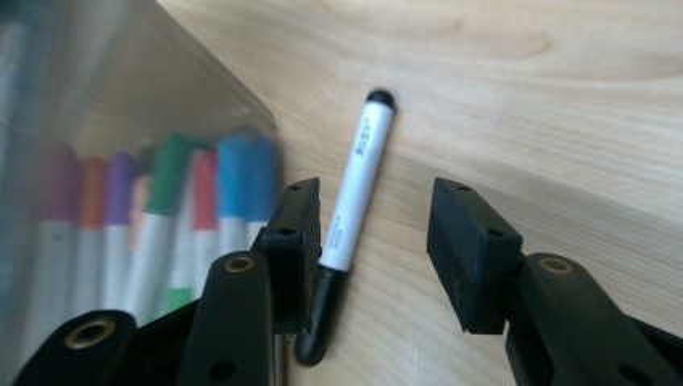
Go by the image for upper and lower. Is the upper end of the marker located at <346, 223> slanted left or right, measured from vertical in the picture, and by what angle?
Right by 14 deg
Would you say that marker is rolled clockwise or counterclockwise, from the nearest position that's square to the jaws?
Clockwise
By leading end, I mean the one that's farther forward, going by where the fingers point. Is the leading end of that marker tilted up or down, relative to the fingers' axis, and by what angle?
Up by 68 deg
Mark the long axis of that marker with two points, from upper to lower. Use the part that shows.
<380, 89> and <310, 366>
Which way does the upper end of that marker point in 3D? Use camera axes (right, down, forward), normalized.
(0.25, -0.97, 0.08)
